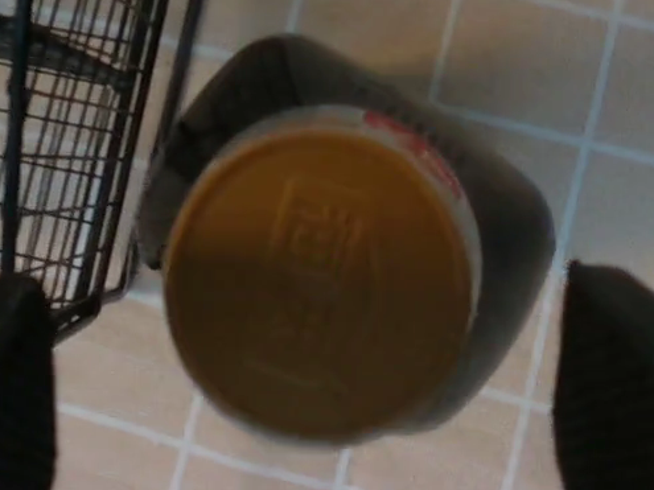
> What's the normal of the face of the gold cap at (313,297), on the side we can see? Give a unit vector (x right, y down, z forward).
x=-0.10, y=0.05, z=-0.99
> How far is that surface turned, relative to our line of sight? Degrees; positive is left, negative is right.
7
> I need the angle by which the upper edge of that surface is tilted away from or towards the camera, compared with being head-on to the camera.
towards by 6°
